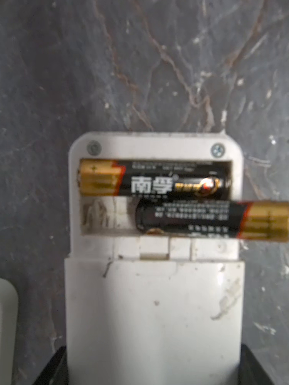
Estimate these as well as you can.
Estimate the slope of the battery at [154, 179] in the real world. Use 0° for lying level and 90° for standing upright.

11 deg.

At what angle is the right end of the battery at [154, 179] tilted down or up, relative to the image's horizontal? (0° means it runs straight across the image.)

1 deg down.

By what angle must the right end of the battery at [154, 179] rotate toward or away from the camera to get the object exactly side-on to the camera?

Turn it 2 deg toward the camera.

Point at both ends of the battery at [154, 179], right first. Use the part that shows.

[231, 181] and [78, 178]

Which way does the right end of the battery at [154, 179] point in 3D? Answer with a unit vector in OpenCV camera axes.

[1.00, 0.01, 0.00]

